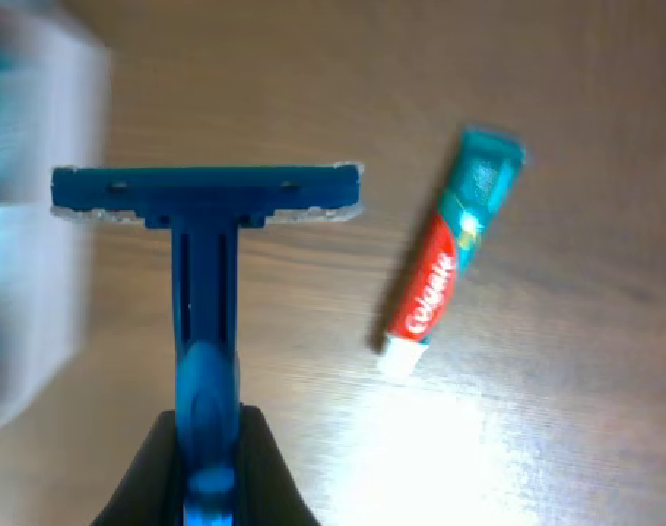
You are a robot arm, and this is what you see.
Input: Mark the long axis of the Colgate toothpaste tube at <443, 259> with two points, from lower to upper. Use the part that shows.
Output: <389, 373> and <501, 134>
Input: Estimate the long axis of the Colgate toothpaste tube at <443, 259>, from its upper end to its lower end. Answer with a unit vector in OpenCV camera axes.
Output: x=-0.39, y=0.92, z=0.05
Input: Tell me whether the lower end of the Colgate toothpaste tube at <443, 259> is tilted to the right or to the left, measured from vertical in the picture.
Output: Left.
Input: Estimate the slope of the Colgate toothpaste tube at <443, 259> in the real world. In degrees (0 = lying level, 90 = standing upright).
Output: 5°.
